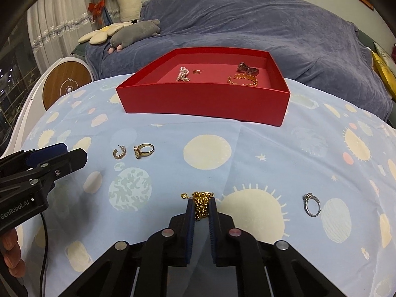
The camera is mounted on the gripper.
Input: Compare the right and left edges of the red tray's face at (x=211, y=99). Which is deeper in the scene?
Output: left
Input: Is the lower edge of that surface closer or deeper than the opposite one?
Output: deeper
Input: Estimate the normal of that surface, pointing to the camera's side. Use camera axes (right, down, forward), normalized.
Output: (-0.27, 0.74, -0.62)
